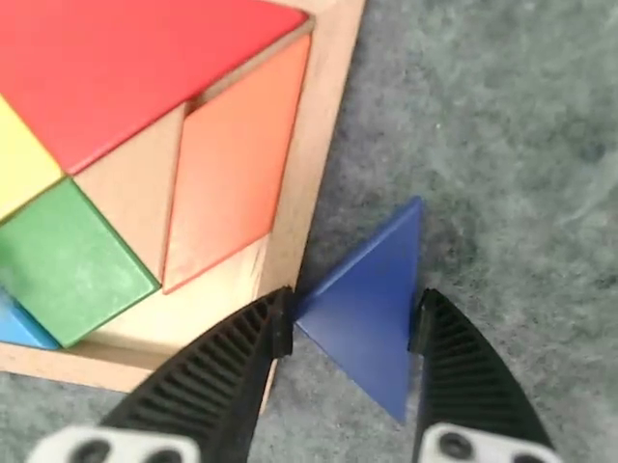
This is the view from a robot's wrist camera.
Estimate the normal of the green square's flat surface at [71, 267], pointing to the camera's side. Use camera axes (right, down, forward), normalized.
[-0.06, 0.31, -0.95]

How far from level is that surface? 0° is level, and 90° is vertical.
2 degrees.

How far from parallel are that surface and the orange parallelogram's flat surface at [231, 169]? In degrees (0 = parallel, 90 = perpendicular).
1 degree.

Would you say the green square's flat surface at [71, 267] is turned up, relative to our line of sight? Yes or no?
No.

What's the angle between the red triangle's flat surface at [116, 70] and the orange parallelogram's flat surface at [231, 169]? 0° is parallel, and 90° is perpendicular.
1 degree.

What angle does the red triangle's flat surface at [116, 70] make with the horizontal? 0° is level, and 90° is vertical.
2 degrees.

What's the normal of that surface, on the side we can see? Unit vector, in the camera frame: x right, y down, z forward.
[-0.07, 0.30, -0.95]

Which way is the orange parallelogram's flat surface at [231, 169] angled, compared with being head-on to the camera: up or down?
Down.

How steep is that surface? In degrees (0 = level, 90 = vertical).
2 degrees.

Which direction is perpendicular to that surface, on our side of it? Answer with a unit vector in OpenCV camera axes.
[-0.07, 0.32, -0.95]

